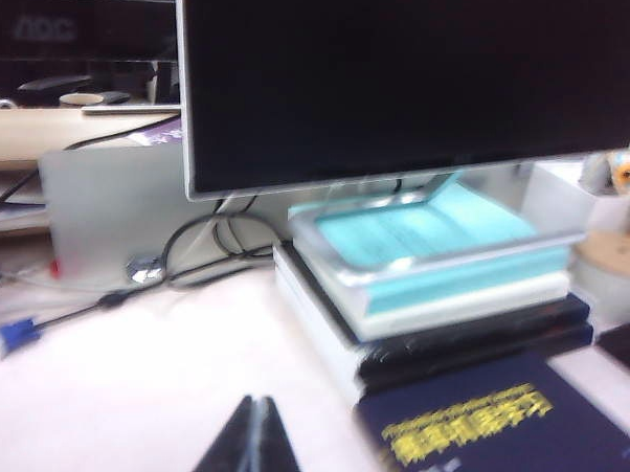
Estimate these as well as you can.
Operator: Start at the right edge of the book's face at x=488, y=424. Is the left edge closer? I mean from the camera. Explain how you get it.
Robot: Normal (right, down, forward): [0.09, -0.86, -0.51]
Result: yes
